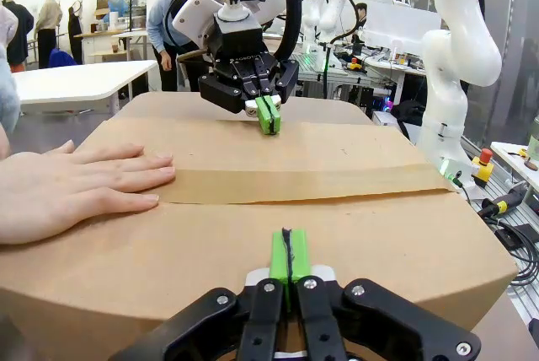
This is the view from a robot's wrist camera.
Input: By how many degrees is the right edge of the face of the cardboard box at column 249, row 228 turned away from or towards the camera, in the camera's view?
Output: away from the camera by 3°
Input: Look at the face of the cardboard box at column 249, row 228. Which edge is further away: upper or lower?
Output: the upper edge
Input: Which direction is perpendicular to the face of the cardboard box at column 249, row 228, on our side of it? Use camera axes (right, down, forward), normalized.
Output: (0.06, -0.87, -0.49)
